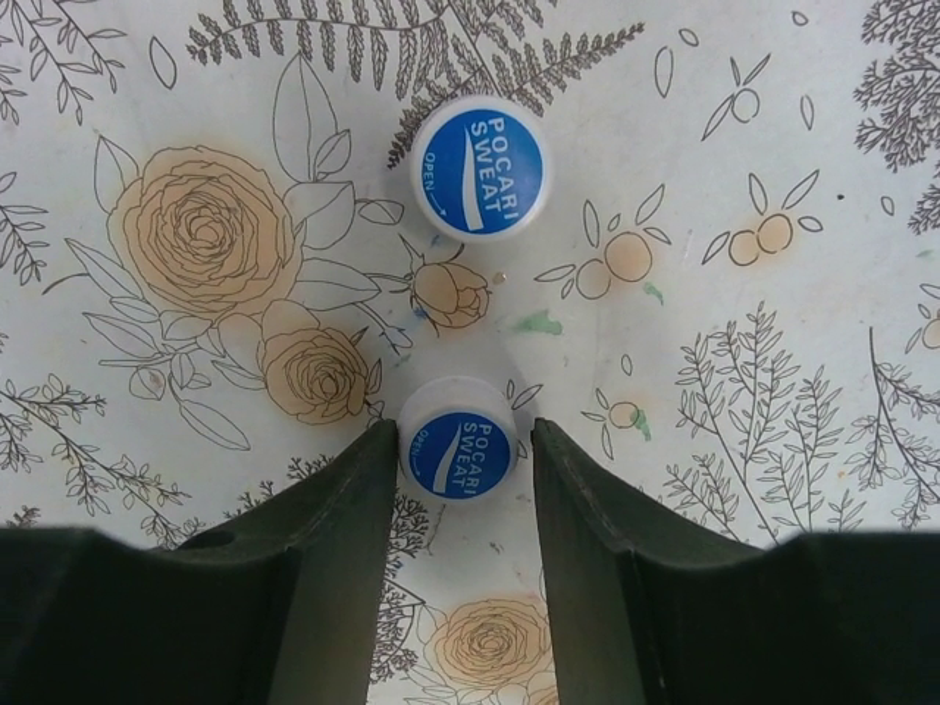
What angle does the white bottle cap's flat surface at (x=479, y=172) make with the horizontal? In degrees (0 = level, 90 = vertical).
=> 1°
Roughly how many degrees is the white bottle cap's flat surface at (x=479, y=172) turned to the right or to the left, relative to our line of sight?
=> right by 5°
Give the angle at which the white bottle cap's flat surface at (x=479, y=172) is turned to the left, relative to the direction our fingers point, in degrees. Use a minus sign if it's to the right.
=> -5
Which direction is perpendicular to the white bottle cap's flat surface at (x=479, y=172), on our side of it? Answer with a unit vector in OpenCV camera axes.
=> [0.07, 0.35, -0.93]
